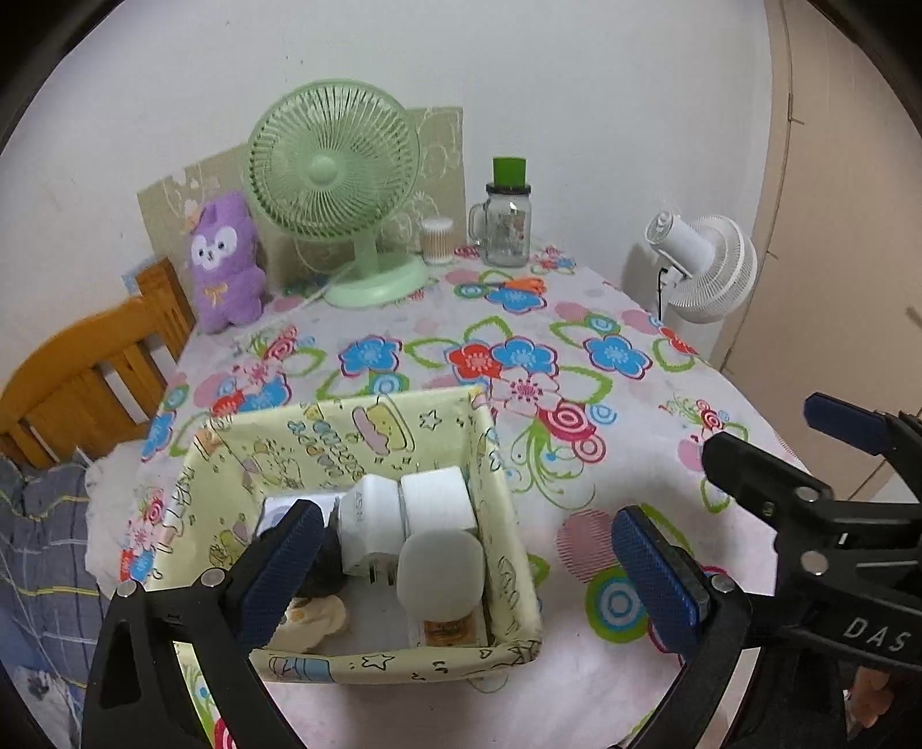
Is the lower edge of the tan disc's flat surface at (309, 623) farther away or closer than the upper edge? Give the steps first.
Normal (right, down, forward): (-0.03, -0.76, -0.65)
Result: Closer
